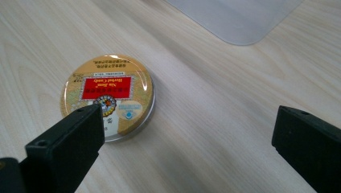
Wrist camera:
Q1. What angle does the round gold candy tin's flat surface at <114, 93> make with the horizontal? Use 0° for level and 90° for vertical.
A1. 1°

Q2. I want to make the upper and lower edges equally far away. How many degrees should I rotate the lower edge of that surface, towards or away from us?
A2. turn it 27° away from us

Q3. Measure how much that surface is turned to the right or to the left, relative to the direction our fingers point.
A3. 4° left

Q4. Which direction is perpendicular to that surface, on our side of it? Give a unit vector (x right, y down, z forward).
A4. [-0.04, -0.42, -0.91]

